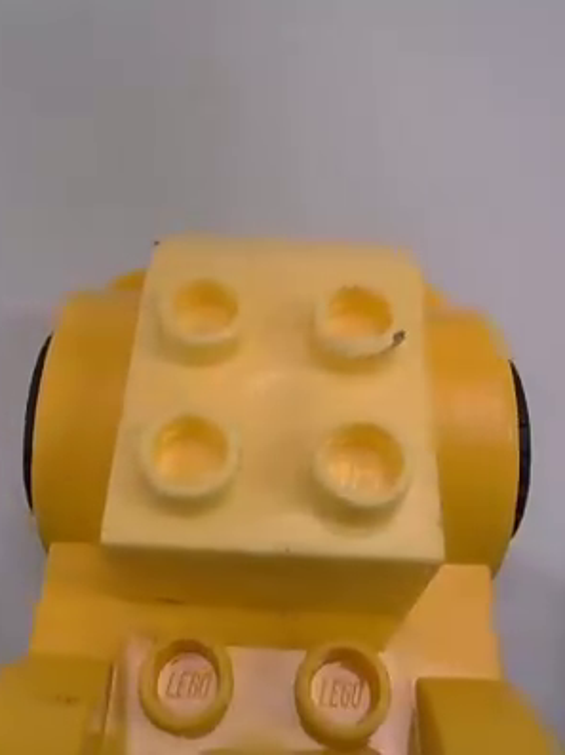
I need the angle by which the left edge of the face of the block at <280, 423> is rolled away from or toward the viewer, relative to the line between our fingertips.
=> 1° toward
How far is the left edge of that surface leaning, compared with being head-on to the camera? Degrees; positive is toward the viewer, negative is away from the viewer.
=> 2
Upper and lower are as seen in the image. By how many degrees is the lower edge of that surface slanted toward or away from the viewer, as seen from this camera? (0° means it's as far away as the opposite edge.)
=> 23° toward
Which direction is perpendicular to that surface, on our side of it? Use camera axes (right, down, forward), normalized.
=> (0.03, -0.44, -0.90)
